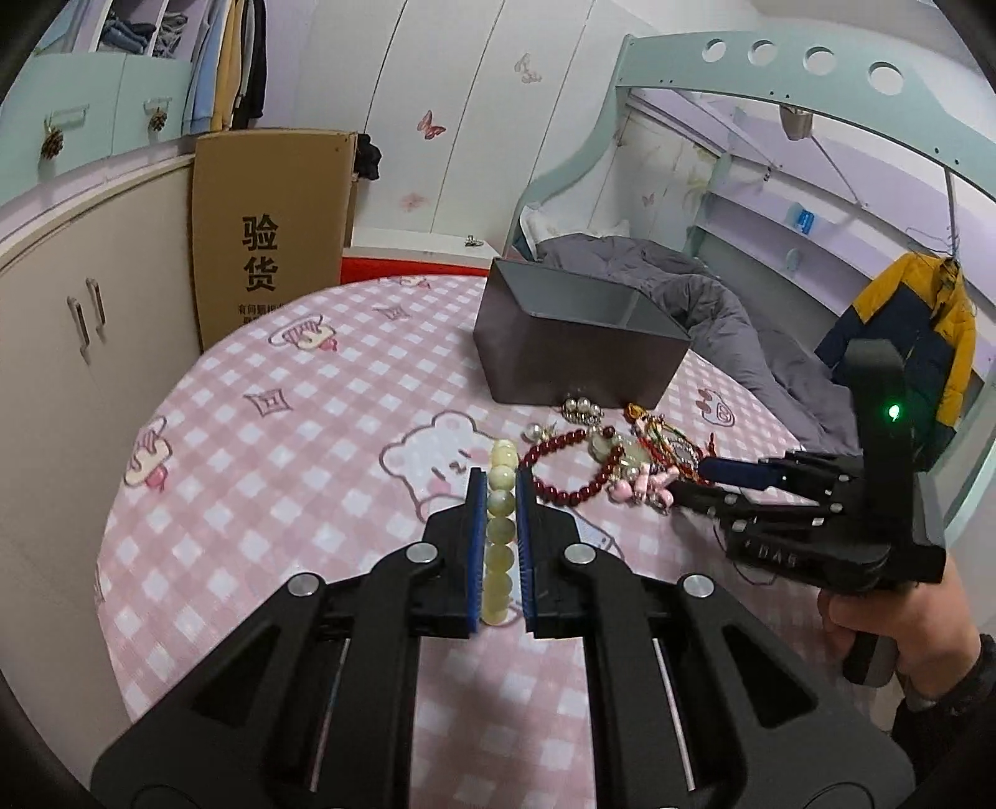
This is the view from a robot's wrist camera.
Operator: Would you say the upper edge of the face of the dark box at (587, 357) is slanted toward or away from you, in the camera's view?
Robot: Toward me
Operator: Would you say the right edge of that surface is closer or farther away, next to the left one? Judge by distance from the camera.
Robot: Farther away
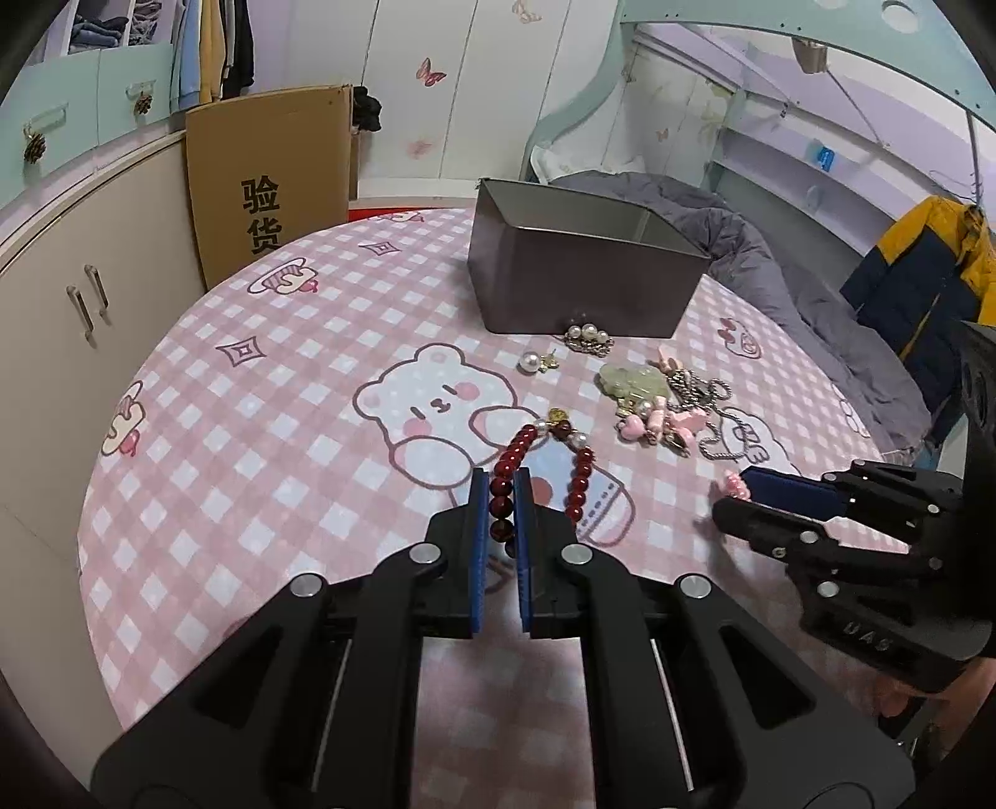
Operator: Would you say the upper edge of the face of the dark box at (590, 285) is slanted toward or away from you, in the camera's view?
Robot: Toward me
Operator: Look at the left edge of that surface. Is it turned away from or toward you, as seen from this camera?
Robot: Toward me
